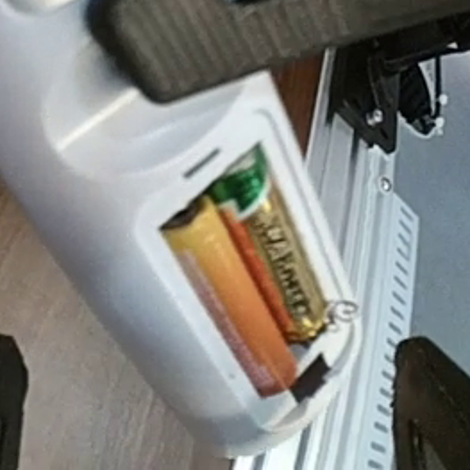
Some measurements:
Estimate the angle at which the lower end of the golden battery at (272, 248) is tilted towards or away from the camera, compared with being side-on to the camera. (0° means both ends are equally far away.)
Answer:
38° away
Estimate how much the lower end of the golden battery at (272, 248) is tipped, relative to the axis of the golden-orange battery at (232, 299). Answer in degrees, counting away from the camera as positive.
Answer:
-1
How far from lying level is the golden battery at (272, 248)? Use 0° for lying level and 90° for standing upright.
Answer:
16°
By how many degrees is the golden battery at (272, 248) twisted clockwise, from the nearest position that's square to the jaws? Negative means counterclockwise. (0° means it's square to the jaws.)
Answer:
-22
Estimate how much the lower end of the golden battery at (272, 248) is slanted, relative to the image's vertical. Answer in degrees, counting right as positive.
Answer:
23
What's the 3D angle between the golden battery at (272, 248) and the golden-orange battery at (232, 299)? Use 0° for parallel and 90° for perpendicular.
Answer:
1°
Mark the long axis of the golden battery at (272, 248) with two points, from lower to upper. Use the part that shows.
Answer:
(312, 340) and (233, 156)
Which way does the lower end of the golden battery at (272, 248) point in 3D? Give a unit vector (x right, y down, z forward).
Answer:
(0.35, 0.75, 0.56)
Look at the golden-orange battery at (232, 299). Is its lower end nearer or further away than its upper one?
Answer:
further away
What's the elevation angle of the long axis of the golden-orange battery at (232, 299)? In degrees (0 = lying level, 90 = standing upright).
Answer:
15°
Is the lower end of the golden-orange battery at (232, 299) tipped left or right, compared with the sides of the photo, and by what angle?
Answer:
29° right
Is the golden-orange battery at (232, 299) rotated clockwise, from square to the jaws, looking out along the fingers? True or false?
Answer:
false
